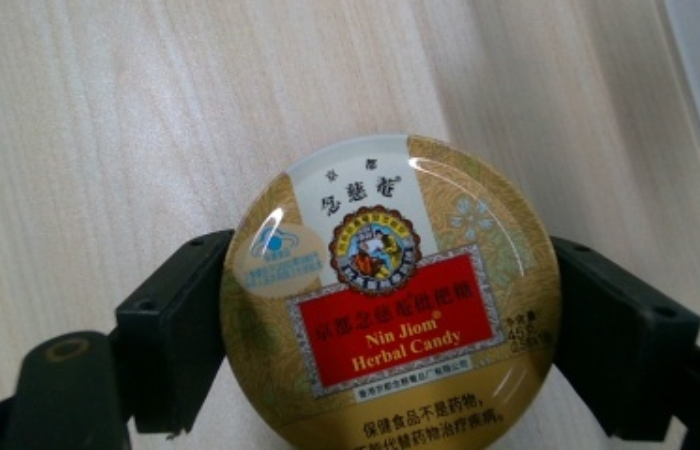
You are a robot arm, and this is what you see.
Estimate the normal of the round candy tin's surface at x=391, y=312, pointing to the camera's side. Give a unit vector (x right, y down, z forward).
(0.00, -0.02, -1.00)
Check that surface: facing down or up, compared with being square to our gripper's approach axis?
up
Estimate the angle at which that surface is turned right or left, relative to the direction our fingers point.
2° left
